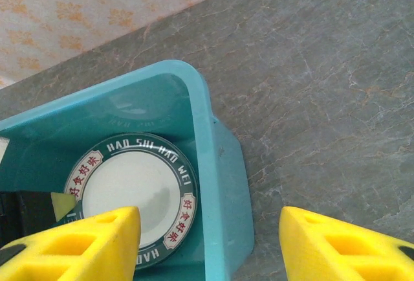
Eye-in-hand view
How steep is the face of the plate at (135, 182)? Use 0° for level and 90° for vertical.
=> 24°
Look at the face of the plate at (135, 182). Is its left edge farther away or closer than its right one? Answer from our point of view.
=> farther away
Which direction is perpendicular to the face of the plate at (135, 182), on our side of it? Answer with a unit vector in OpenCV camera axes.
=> (-0.08, 0.03, -1.00)
